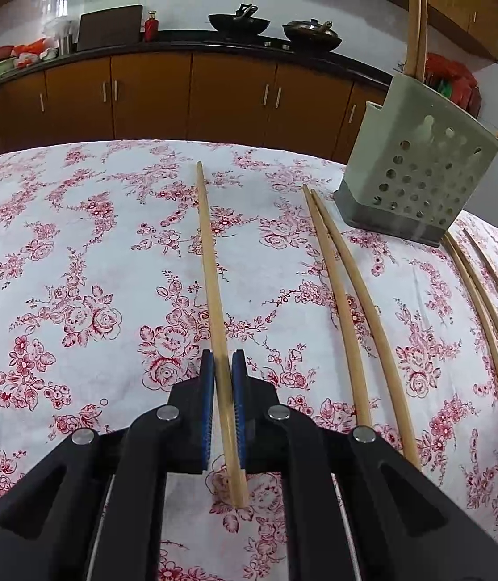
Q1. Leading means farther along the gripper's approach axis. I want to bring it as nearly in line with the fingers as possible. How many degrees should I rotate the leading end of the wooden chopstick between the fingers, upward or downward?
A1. Turn it 37 deg downward

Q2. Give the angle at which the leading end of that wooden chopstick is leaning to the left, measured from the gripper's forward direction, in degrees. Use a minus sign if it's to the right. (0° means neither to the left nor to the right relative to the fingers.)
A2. 8

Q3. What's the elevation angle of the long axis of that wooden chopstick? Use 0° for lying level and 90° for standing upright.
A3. 0 deg

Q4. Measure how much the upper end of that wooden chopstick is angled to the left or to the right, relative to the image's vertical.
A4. 7 deg to the left

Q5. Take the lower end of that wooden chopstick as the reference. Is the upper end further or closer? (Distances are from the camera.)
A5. Further

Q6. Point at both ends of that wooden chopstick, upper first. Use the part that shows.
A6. (199, 161) and (239, 508)

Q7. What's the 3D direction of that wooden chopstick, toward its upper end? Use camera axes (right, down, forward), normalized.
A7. x=-0.17, y=-0.79, z=0.60

